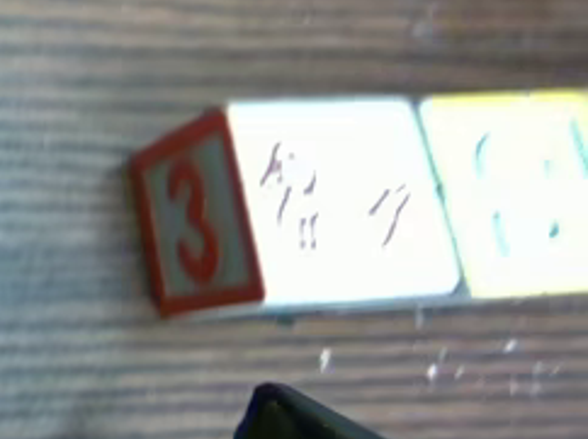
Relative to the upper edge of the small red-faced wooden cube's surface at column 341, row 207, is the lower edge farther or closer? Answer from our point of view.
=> closer
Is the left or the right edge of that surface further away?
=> right
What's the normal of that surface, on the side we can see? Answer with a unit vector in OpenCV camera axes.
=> [0.58, -0.18, -0.80]
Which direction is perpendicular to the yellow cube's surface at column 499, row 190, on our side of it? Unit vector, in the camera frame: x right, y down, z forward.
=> [0.59, -0.20, -0.78]
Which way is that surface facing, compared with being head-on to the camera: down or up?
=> up
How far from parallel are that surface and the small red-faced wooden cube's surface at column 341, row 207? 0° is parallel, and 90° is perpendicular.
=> 2°
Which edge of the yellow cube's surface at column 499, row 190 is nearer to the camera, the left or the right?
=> left
